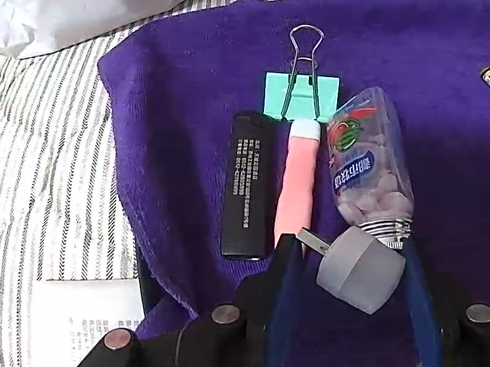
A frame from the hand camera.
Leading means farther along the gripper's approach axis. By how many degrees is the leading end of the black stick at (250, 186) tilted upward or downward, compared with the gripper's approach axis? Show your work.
Ends: upper (259, 112); lower (245, 260)
Axis, lower to upper (right, down, forward): [0.10, -0.88, 0.47]
Fingers: [0.26, -0.35, 0.90]
Result: 41° upward
